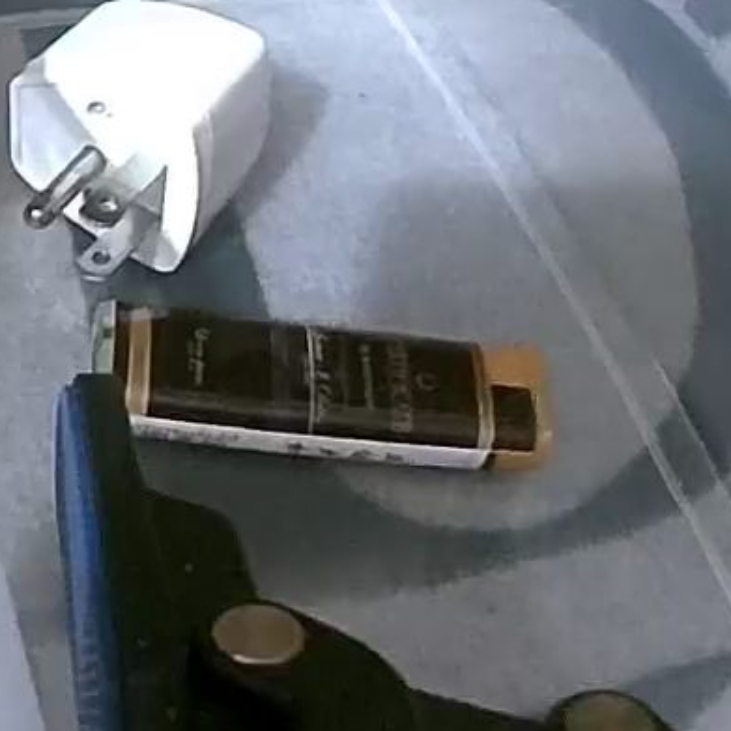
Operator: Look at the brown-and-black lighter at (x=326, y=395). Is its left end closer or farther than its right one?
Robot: closer
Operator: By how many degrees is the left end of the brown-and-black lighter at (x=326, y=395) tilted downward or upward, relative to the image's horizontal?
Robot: 7 degrees upward
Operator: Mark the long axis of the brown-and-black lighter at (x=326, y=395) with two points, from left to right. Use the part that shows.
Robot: (x=102, y=363) and (x=550, y=420)
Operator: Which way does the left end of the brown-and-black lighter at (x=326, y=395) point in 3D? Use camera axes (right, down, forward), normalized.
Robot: x=-0.94, y=-0.13, z=-0.32
